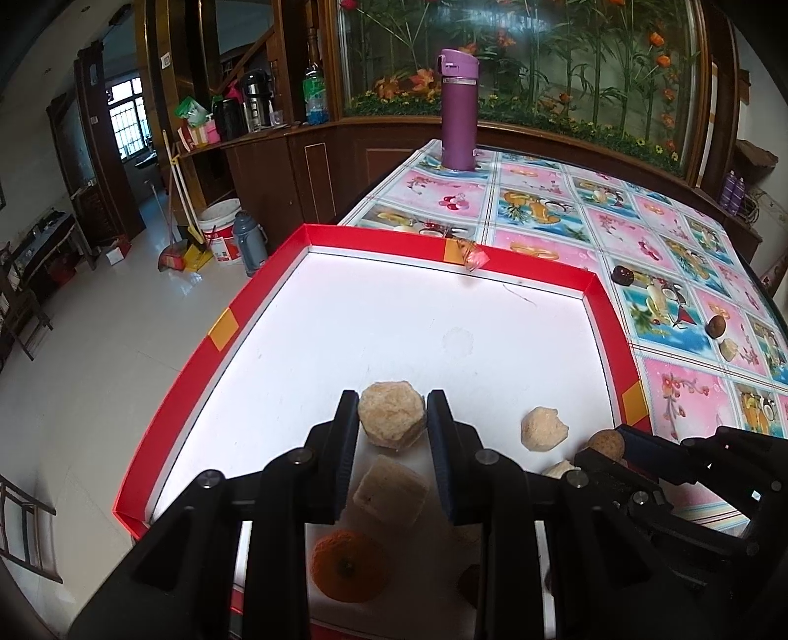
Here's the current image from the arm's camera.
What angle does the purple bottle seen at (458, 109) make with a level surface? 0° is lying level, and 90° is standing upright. 86°
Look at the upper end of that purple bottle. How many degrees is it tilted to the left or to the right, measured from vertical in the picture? Left by 1°
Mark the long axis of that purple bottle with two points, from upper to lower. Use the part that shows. (456, 49) and (458, 171)
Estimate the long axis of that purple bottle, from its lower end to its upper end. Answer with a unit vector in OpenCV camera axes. [-0.07, -0.70, -0.71]
